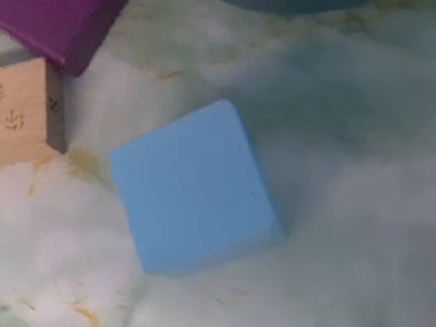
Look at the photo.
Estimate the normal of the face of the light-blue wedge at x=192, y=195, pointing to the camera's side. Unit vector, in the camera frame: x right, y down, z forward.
x=-0.11, y=-0.18, z=-0.98
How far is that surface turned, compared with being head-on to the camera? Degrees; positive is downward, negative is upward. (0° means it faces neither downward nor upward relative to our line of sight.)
-8
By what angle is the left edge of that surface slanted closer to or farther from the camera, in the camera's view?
8° farther from the camera
